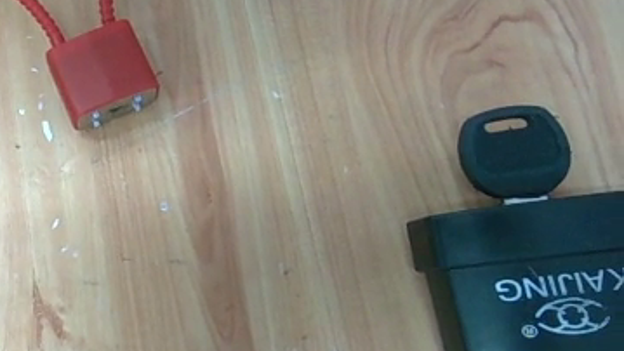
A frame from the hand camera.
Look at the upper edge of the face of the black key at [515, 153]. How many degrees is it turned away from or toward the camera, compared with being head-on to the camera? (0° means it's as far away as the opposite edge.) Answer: Away by 17 degrees
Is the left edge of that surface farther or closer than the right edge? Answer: Closer
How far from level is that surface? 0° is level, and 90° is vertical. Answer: 2 degrees
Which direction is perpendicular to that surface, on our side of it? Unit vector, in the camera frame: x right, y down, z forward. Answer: x=0.14, y=-0.26, z=-0.95
